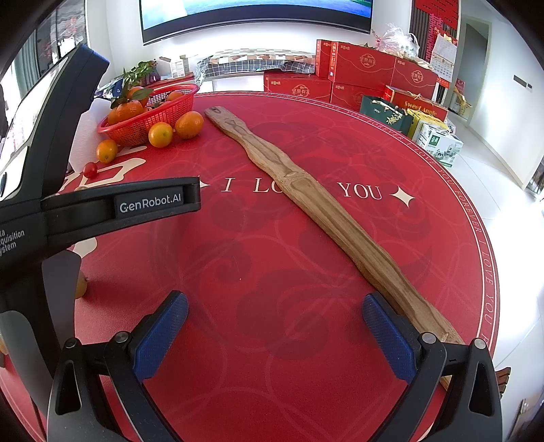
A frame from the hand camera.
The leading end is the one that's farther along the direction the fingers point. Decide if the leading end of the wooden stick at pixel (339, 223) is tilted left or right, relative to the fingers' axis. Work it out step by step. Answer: Ends: upper (207, 107); lower (450, 356)
Axis, lower to upper (right, down, forward): x=-0.52, y=-0.65, z=0.55
Fingers: x=0.01, y=-0.20, z=0.98
Result: Left
